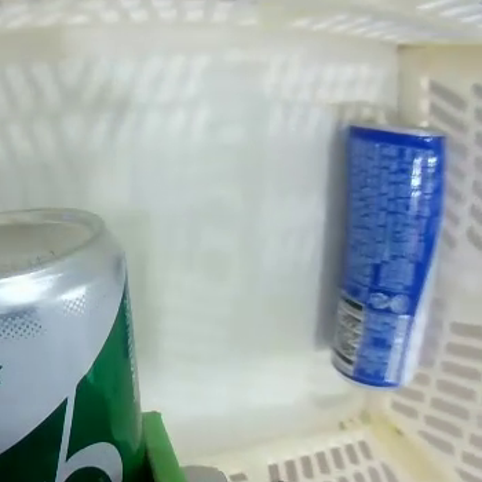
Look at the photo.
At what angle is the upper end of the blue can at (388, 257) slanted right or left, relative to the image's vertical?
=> Right by 7°.
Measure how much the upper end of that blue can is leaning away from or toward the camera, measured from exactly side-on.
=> Toward by 16°.
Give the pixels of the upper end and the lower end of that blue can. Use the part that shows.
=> (396, 127) and (365, 385)
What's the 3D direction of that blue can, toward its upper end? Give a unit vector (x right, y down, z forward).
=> (0.04, -0.96, -0.27)
